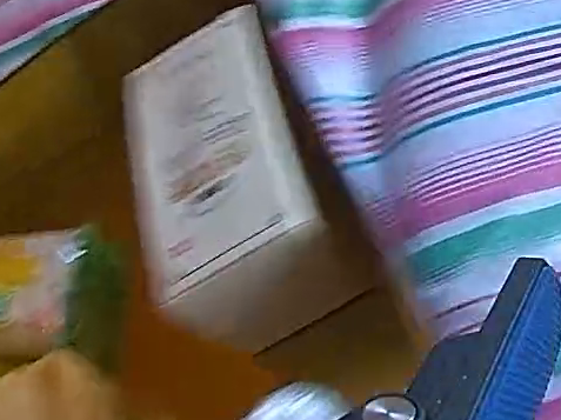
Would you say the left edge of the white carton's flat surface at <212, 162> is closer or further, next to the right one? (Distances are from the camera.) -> Further.
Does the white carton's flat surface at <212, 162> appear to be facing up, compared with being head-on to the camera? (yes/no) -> Yes.
